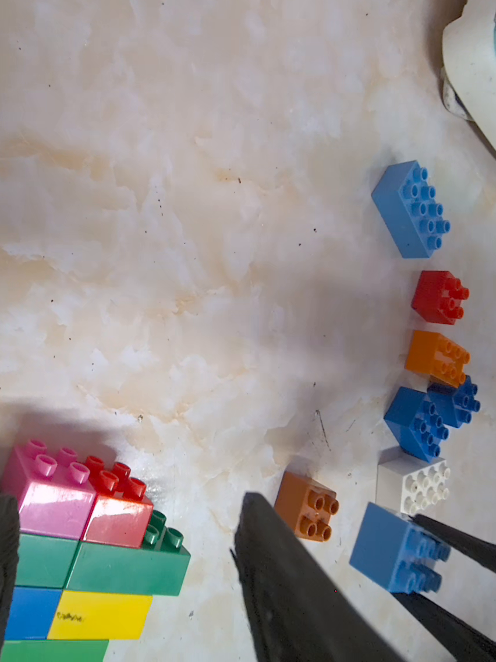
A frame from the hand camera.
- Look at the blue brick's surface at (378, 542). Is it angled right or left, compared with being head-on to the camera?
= Left.
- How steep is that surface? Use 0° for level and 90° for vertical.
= 90 deg.
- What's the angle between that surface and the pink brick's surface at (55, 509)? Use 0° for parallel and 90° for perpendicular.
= 89 deg.
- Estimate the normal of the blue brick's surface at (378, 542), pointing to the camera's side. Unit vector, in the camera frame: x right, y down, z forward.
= [-0.61, -0.39, -0.69]
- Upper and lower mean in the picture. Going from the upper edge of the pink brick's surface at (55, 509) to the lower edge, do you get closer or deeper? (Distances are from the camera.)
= Deeper.
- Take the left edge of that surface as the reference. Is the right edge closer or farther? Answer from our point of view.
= Farther.
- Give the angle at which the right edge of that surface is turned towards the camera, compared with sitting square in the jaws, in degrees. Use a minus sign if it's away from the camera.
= -27
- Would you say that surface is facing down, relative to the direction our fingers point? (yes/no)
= No.
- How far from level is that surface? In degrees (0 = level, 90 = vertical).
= 1 deg.
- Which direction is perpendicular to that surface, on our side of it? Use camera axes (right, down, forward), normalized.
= [0.70, 0.14, -0.71]
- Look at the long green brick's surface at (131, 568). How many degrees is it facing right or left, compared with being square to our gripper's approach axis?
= Right by 29 deg.
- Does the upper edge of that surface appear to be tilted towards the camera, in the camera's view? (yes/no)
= Yes.
